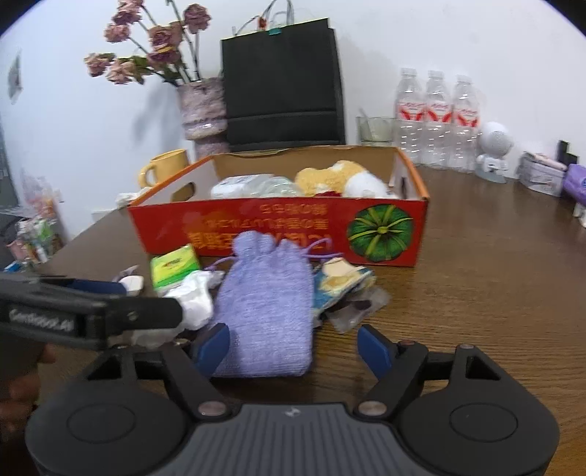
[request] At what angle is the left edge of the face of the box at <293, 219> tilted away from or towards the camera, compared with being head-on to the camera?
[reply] away by 15°
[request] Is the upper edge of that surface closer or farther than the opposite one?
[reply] closer
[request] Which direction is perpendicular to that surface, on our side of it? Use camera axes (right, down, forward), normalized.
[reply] (-0.23, 0.55, -0.81)
